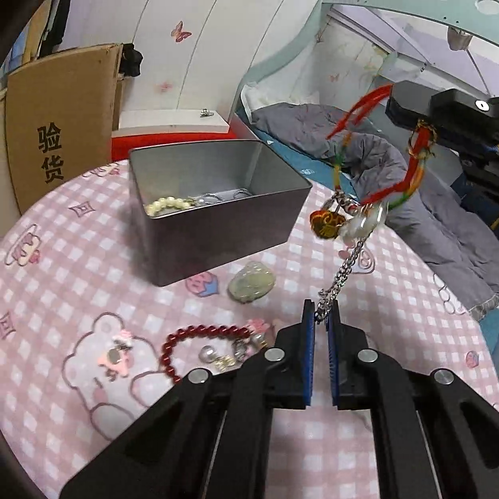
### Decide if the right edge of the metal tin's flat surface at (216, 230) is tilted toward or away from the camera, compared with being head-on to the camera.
Away from the camera.

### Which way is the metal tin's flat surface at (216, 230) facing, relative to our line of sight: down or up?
Down.

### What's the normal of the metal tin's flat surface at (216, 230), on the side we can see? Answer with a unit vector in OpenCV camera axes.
x=0.53, y=0.69, z=-0.50

